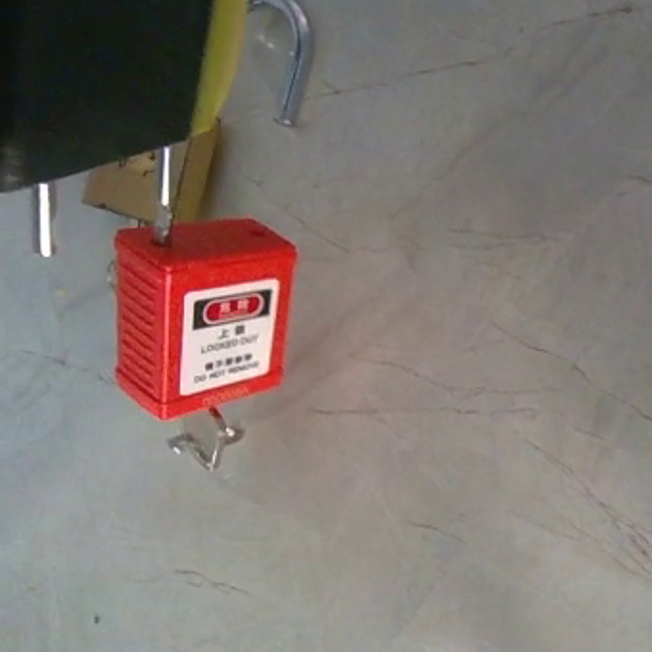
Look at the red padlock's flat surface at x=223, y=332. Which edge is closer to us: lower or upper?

Upper

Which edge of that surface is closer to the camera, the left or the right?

Left

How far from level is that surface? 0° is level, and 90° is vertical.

88 degrees

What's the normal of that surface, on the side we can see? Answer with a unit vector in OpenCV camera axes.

(0.64, 0.44, -0.63)

